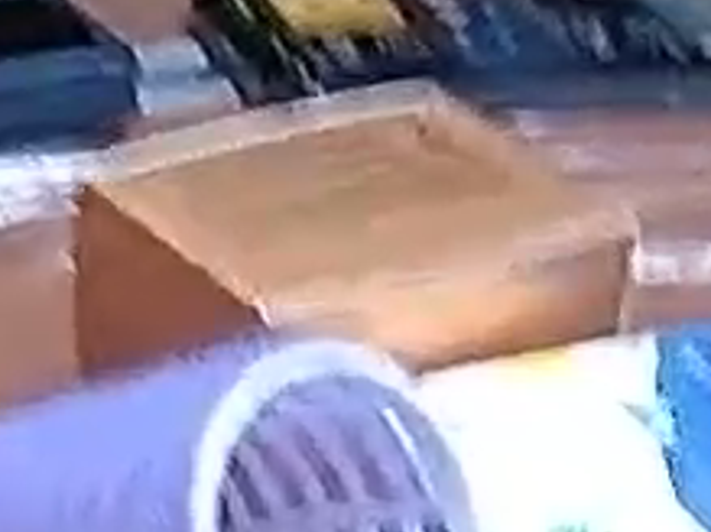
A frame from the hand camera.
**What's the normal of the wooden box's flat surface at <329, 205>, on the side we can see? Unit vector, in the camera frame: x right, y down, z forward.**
(0.05, -0.87, -0.49)

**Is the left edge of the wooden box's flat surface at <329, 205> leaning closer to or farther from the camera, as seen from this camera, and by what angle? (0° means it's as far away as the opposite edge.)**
closer by 6 degrees

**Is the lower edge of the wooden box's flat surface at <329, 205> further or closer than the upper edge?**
closer

